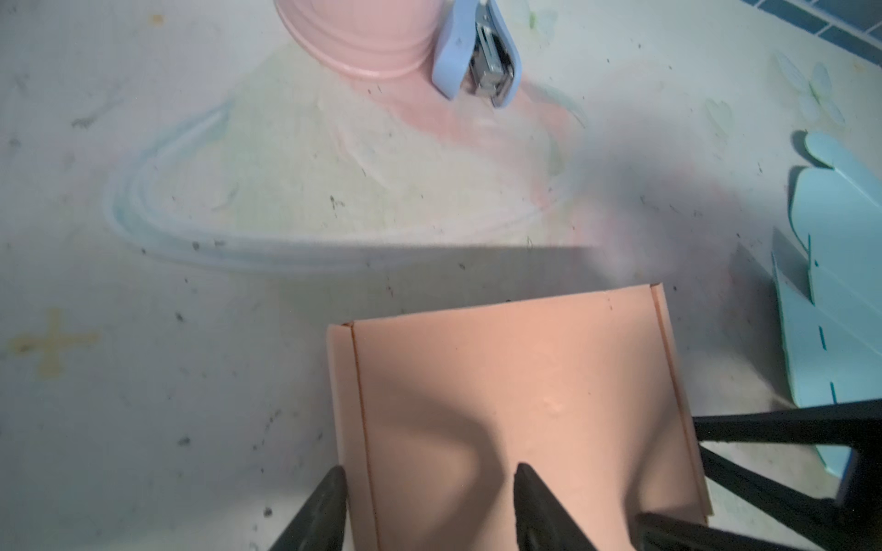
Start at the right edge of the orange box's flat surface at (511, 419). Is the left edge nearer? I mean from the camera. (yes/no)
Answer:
yes
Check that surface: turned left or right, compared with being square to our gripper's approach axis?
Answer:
right
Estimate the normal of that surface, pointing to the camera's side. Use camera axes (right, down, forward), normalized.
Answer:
x=0.38, y=-0.27, z=-0.88
